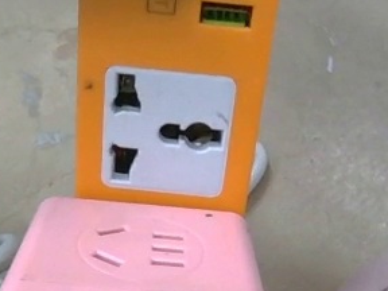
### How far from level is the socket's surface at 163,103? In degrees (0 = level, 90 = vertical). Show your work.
Normal (right, down, forward): [0.03, 0.27, -0.96]
Up: [-0.34, -0.50, -0.80]
Result: 51°.

